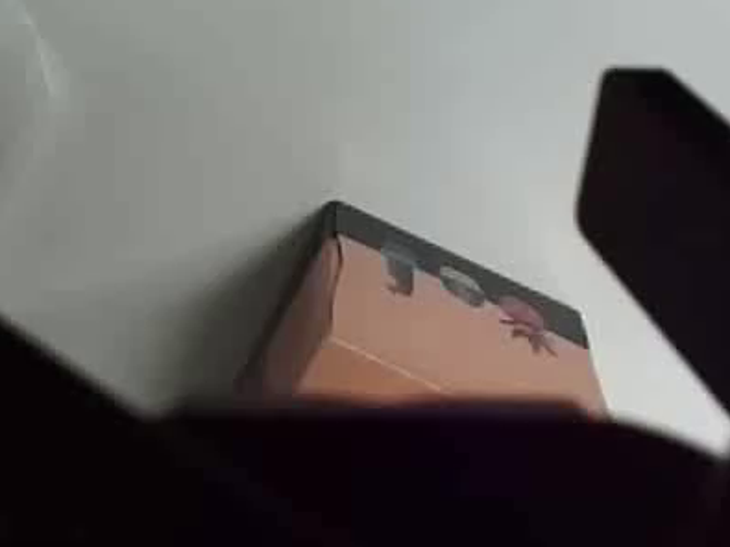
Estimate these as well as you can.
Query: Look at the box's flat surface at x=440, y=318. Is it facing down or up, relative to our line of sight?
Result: Up.
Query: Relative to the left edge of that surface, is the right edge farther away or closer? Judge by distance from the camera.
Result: Farther away.
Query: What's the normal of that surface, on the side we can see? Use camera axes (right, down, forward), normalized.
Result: x=0.44, y=-0.79, z=-0.42
